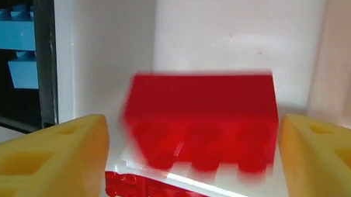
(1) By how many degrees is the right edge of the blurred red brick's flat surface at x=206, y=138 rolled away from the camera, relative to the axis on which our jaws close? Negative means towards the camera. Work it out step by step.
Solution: Normal (right, down, forward): (-0.15, 0.72, -0.68)
Line between the fingertips: (1.00, 0.00, -0.05)
Result: -6
